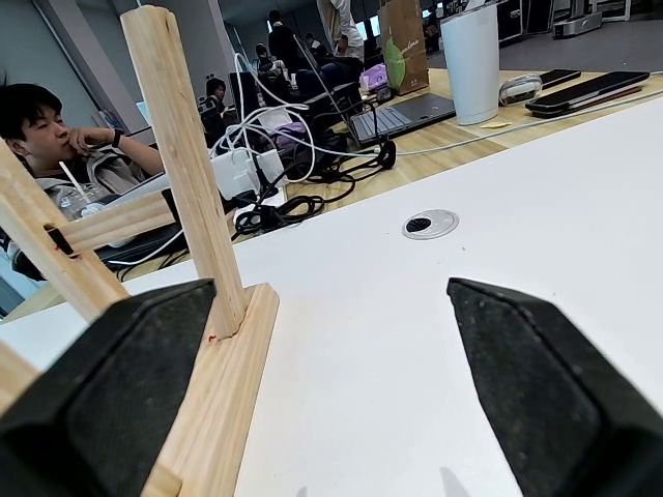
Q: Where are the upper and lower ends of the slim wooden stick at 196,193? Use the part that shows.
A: 143,6 and 238,333
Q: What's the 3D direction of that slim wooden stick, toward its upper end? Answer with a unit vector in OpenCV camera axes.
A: [-0.13, -0.94, -0.32]
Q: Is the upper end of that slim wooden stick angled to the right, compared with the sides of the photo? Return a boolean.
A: False
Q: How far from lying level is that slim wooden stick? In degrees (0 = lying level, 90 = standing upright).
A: 75 degrees
